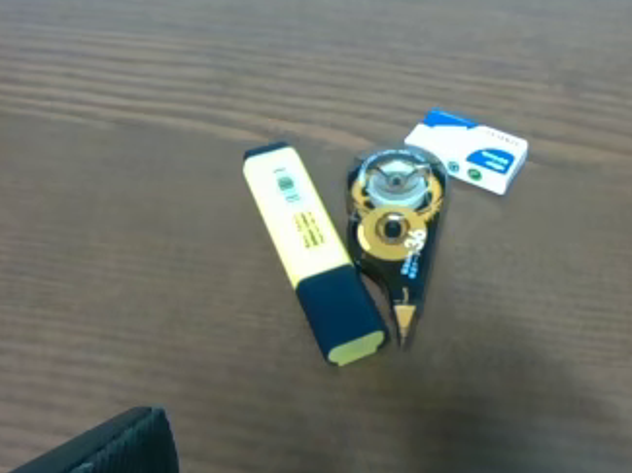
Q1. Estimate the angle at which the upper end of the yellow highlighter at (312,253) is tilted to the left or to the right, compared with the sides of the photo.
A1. 25° left.

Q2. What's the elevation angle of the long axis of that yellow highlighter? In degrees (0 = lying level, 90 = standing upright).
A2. 1°.

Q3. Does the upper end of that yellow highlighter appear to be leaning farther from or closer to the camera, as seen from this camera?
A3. Farther.

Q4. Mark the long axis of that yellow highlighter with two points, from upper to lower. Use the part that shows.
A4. (262,145) and (362,358)

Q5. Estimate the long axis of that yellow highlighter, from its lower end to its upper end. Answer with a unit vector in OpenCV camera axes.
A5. x=-0.34, y=-0.71, z=0.62

